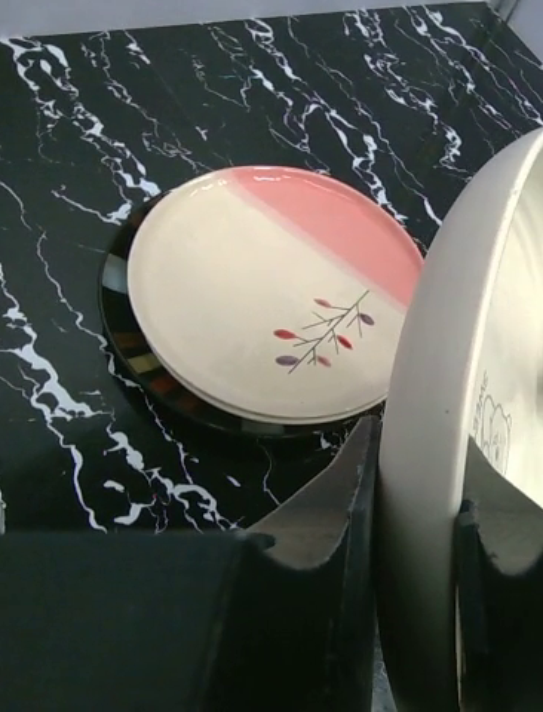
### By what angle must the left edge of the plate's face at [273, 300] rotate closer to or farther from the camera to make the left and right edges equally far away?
turn it farther from the camera by 12 degrees

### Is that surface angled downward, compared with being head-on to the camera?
no

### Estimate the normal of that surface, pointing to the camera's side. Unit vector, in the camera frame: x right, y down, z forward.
x=0.17, y=-0.45, z=-0.88

